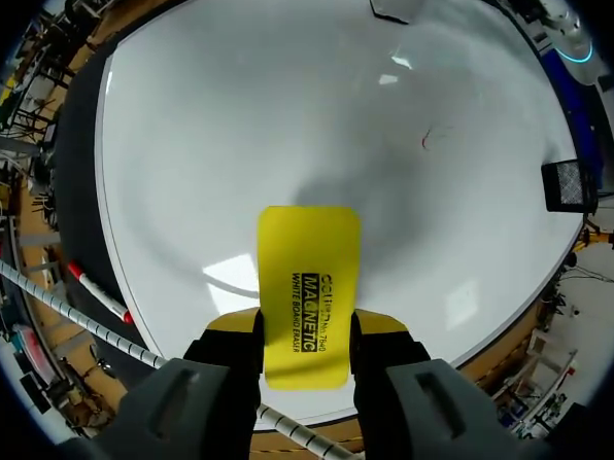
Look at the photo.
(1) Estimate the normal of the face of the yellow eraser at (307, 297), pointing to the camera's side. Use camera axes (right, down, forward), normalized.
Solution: [0.03, 0.02, -1.00]
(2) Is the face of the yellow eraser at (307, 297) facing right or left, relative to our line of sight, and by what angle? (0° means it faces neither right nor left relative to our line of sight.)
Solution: 2° right
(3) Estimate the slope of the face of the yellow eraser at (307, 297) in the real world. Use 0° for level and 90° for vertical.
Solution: 3°
